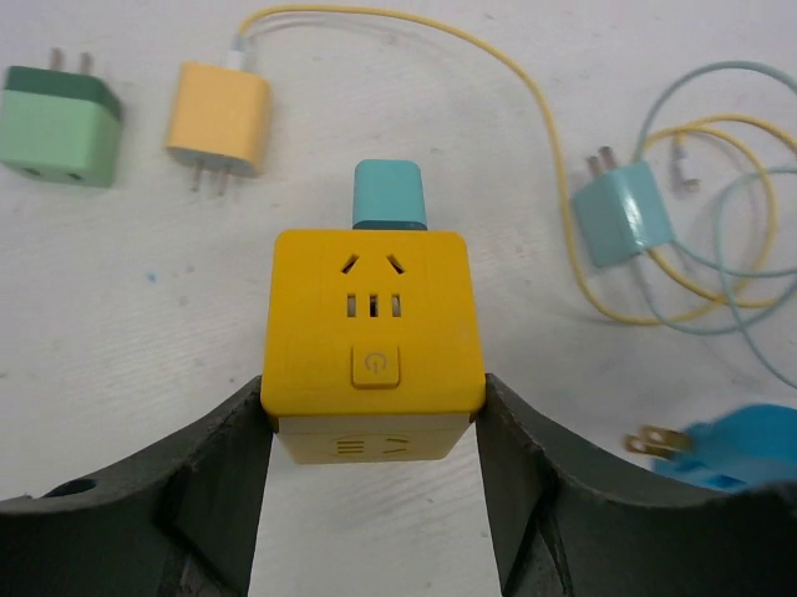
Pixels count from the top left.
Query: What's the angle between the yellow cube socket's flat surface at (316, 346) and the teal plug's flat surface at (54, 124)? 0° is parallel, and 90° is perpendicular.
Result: 20°
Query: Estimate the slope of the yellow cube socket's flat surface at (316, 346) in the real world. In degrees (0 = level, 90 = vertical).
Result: 18°
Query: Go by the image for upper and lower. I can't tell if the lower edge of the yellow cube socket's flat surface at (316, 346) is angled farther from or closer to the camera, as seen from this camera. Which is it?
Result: closer
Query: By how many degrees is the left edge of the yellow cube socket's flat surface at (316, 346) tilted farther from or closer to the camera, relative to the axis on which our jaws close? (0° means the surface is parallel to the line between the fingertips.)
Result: 5° closer
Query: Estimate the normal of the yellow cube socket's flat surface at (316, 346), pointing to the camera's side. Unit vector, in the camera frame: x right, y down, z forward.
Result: [0.10, -0.43, -0.90]
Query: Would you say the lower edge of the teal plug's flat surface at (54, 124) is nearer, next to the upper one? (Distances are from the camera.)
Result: yes
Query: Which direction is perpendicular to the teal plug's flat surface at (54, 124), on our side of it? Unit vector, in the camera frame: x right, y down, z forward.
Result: [0.14, -0.09, -0.99]
